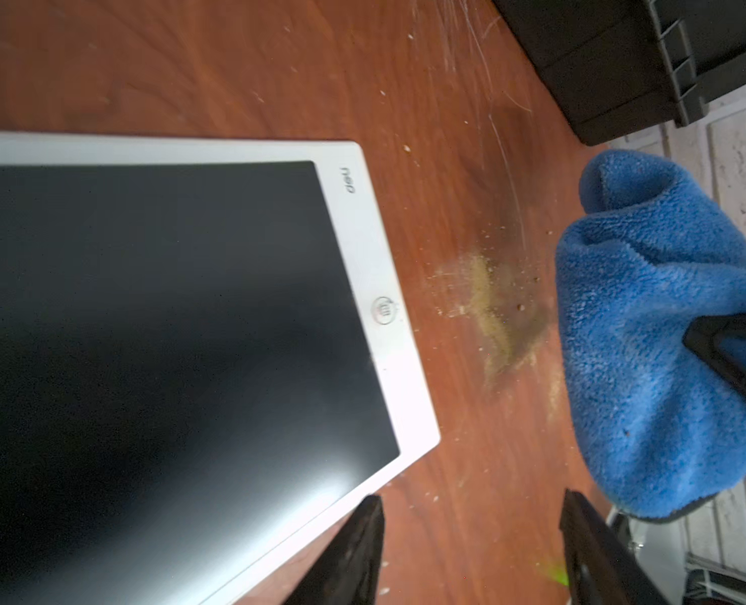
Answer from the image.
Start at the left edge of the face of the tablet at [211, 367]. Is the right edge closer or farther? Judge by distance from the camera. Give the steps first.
Normal (right, down, forward): x=0.51, y=-0.08, z=-0.85
Result: Farther
